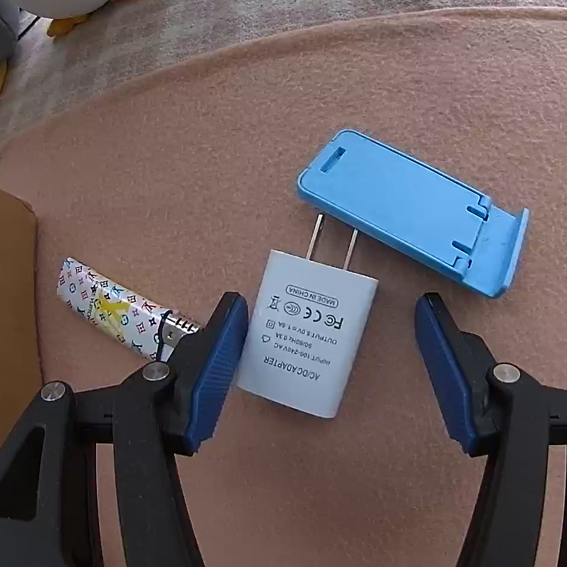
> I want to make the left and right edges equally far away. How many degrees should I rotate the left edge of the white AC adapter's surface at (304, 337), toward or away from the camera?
turn it toward the camera by 10°
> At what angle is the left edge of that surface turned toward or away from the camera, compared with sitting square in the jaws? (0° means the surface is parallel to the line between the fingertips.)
away from the camera by 7°
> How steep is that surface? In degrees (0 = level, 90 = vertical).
2°
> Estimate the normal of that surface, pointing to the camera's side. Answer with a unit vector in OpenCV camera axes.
(-0.23, -0.05, -0.97)
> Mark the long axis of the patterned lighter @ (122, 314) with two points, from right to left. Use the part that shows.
(189, 348) and (57, 274)
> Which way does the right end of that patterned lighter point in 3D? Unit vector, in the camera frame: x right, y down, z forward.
(0.92, 0.29, -0.26)
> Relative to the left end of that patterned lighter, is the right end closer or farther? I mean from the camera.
closer
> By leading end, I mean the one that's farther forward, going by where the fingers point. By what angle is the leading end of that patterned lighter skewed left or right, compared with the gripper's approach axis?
left by 75°
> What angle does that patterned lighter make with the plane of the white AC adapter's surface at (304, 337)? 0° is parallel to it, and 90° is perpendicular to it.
1°
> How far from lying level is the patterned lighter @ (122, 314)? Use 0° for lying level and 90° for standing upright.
1°
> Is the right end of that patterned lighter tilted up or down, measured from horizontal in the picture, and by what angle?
down by 29°
